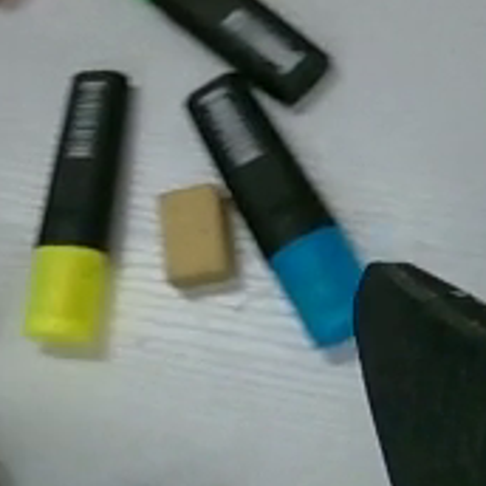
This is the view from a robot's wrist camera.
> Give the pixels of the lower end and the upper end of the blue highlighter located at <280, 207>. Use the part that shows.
<352, 337> and <210, 82>
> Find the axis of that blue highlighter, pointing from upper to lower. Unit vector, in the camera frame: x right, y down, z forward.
[0.41, 0.80, -0.43]
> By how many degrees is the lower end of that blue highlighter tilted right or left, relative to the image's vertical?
29 degrees right
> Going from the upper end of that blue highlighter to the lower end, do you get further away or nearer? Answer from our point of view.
Nearer
